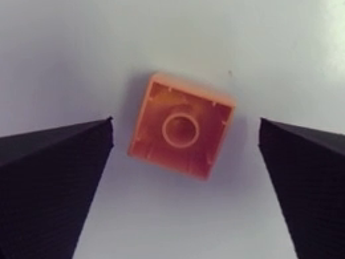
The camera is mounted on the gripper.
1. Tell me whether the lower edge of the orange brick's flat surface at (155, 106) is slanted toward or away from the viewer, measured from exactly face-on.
away
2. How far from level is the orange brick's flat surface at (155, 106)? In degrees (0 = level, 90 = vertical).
2°
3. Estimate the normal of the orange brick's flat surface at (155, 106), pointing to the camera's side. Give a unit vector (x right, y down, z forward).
x=-0.16, y=0.29, z=-0.94
